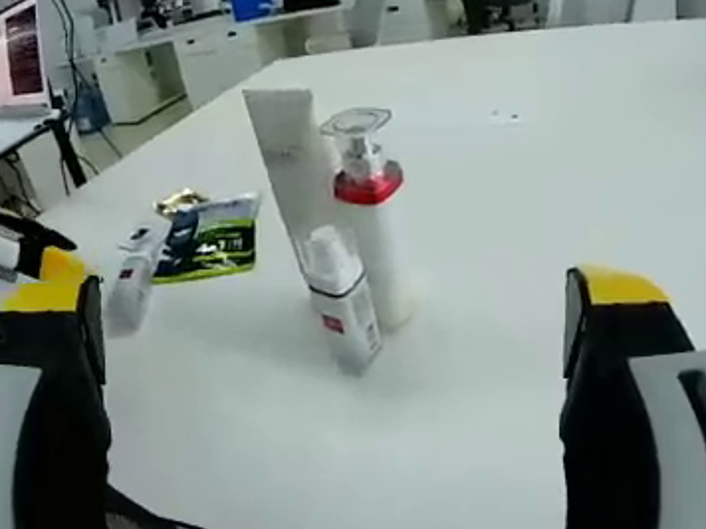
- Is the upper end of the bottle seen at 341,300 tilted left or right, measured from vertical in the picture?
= left
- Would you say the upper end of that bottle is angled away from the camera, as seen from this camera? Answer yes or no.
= no
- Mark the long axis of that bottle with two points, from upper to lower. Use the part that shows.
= 317,227 and 366,371
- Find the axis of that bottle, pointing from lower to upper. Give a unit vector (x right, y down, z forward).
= [-0.22, -0.77, -0.59]
